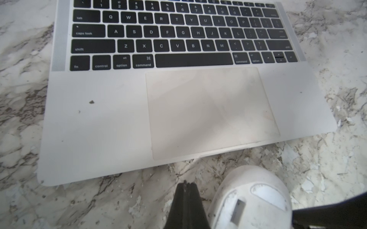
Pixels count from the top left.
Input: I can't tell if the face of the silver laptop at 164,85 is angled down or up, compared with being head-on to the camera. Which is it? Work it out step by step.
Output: Normal (right, down, forward): x=0.16, y=-0.28, z=-0.95
Result: up
